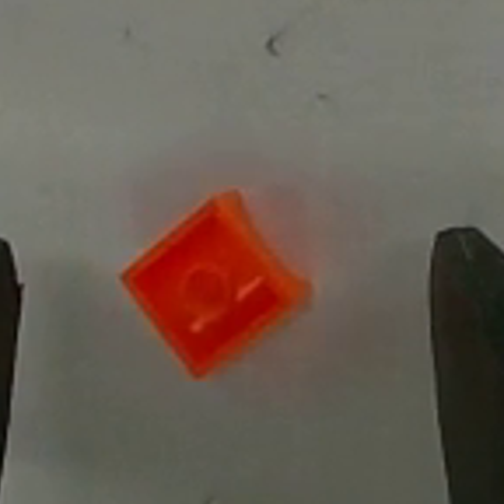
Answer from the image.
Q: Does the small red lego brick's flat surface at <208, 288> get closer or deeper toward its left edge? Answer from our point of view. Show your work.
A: Normal (right, down, forward): (-0.21, 0.16, -0.97)
Result: deeper
